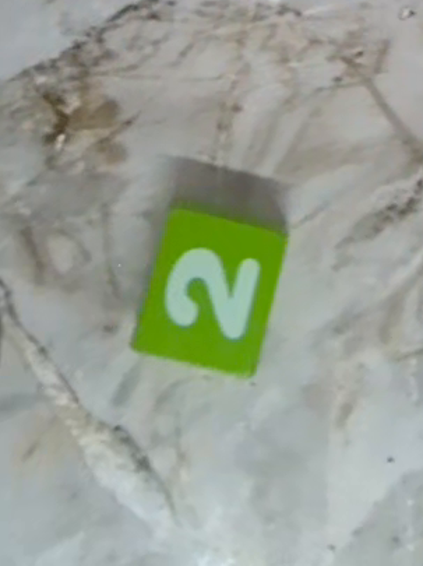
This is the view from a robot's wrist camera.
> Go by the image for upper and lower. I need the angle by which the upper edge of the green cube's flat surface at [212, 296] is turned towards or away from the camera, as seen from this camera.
11° towards the camera.
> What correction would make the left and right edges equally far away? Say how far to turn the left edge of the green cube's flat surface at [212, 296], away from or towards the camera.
Turn it 4° towards the camera.
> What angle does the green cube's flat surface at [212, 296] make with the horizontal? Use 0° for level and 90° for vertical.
1°.
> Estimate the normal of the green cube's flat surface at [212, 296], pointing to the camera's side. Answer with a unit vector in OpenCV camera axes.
x=-0.07, y=0.18, z=-0.98
